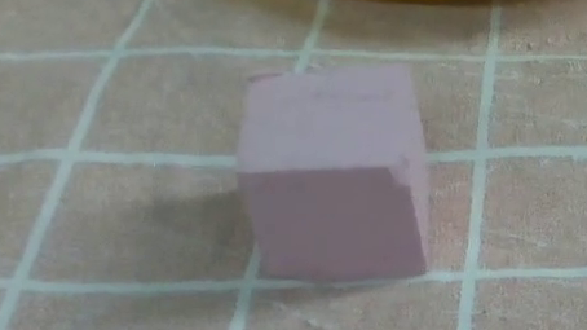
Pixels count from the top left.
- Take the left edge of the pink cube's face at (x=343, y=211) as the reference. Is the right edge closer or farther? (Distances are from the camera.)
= Closer
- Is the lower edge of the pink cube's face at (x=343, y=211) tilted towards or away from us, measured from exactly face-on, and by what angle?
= Away from us by 45°
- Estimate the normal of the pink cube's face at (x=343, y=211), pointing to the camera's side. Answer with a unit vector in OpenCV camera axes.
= (-0.15, 0.67, -0.73)
